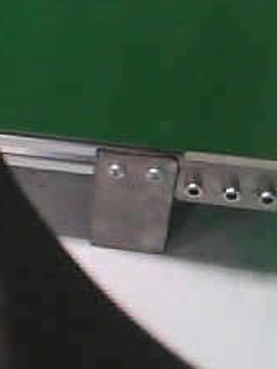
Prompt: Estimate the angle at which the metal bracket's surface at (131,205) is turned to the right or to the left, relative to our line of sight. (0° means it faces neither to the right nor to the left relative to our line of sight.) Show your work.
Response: Normal (right, down, forward): [-0.03, 0.81, -0.58]
Result: Left by 4 degrees.

